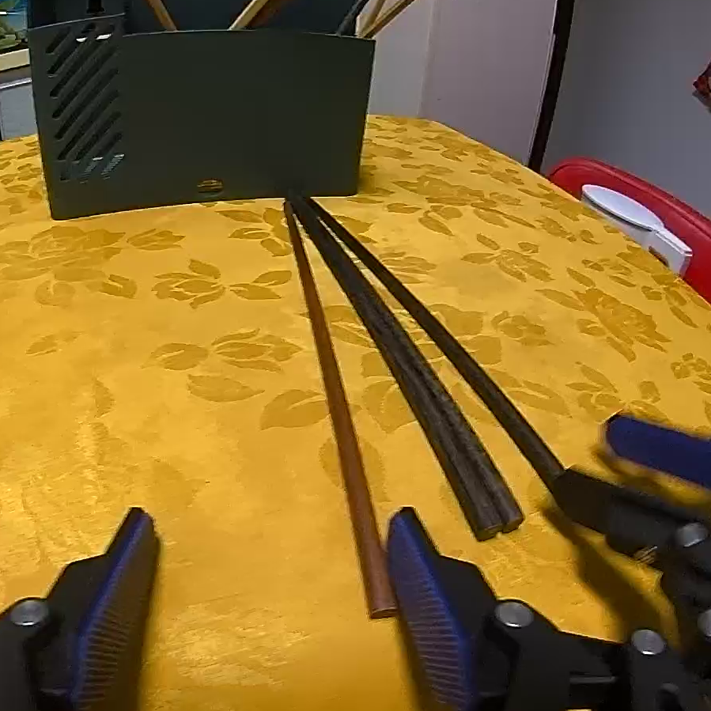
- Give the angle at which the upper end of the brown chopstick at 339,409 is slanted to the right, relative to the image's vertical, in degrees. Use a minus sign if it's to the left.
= -13
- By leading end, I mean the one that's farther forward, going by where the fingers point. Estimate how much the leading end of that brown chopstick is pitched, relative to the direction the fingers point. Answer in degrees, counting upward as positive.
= 29
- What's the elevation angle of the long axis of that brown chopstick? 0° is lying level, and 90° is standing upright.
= 1 deg
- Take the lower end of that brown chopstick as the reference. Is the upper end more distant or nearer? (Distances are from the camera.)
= more distant
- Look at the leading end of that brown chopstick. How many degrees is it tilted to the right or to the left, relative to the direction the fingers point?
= to the left by 4 deg
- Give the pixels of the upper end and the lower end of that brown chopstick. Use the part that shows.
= 286,203 and 382,617
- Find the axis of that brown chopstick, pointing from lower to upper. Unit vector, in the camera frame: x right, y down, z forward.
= [-0.20, -0.62, 0.76]
